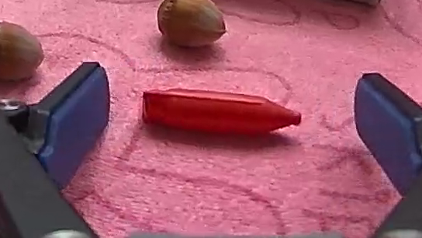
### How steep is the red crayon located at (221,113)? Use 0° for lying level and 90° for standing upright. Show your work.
Ends: right (300,119); left (142,105)
Axis, left to right (right, down, forward): x=1.00, y=0.09, z=0.03
Up: x=0.11, y=-0.74, z=-0.67
Result: 1°.

